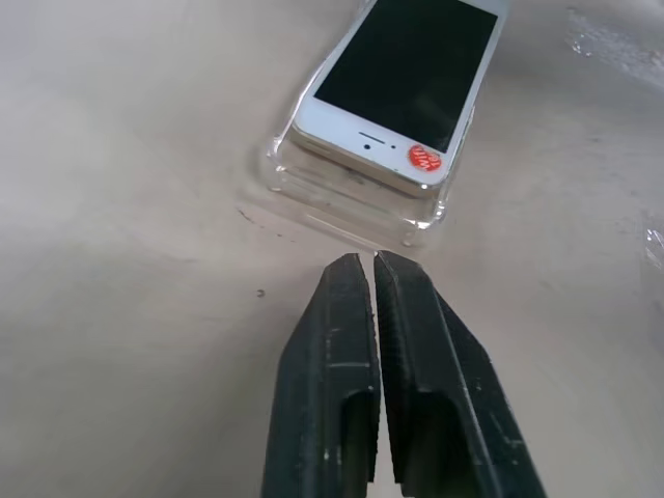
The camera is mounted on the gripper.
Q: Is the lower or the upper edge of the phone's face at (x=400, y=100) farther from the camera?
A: Upper.
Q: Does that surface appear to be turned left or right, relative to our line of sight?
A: Right.
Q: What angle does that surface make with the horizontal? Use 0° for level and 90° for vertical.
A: 7 degrees.
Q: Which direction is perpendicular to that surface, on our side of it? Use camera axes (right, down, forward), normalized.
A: (0.14, -0.42, -0.90)
